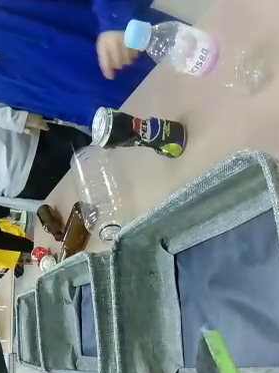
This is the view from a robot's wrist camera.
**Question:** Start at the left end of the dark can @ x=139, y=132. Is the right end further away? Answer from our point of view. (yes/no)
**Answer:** yes

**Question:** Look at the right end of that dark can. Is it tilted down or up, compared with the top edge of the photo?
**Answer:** down

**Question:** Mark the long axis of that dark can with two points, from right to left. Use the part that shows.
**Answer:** x=186, y=140 and x=92, y=126

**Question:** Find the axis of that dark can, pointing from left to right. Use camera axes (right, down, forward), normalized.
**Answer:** x=0.90, y=0.07, z=0.43

